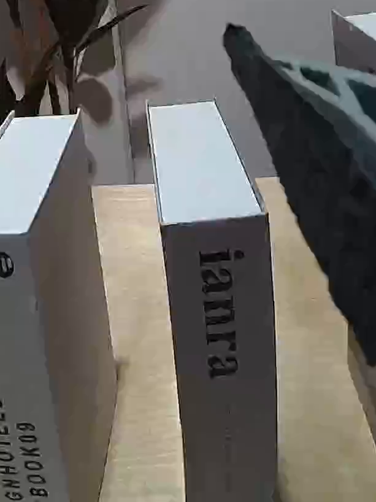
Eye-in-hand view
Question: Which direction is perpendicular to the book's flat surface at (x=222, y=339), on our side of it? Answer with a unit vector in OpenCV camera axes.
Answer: [0.09, 0.52, -0.85]

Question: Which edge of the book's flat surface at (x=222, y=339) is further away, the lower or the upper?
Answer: Lower.

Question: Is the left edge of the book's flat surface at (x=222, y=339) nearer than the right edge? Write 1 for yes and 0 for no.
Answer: 1

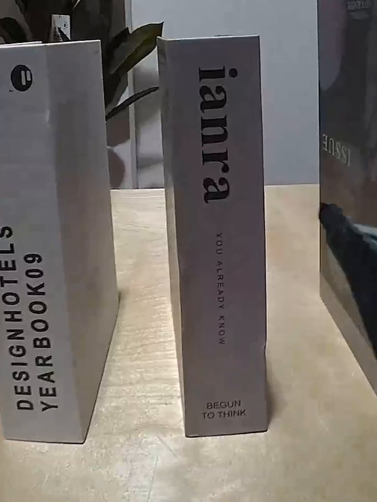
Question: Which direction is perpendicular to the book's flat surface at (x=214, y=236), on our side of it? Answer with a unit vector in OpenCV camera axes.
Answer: [0.09, 0.39, -0.92]

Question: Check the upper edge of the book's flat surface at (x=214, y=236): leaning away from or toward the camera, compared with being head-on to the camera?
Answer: Toward.

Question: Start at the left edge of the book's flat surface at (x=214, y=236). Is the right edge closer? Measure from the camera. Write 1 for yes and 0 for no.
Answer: 0

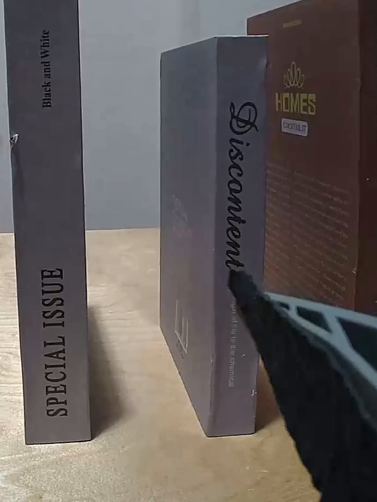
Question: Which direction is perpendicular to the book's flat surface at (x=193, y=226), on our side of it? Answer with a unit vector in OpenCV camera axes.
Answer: [-0.96, 0.06, -0.26]

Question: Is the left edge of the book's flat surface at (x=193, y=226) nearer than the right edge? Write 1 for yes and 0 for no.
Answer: 0

